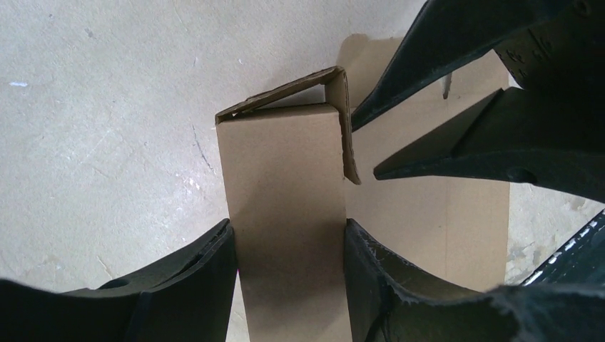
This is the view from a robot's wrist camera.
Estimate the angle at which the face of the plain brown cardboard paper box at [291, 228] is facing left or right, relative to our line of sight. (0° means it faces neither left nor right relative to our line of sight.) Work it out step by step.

Normal (right, down, forward): [0.04, 0.21, -0.98]
Result: 0°.

